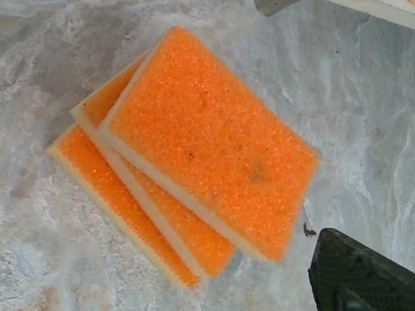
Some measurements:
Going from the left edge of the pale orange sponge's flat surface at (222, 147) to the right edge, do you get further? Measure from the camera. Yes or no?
Yes
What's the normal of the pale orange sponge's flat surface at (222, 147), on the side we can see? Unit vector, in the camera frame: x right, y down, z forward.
x=0.61, y=-0.09, z=-0.79
